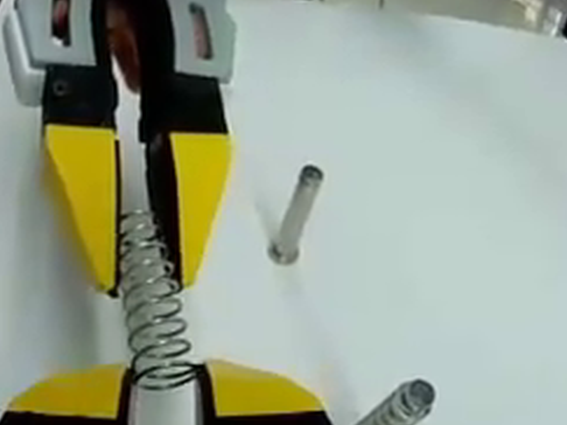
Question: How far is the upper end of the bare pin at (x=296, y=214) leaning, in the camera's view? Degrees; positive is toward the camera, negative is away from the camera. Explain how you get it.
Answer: Ends: upper (x=315, y=165); lower (x=276, y=263)
Axis, lower to upper (right, down, forward): (0.25, -0.68, -0.69)
Result: 44

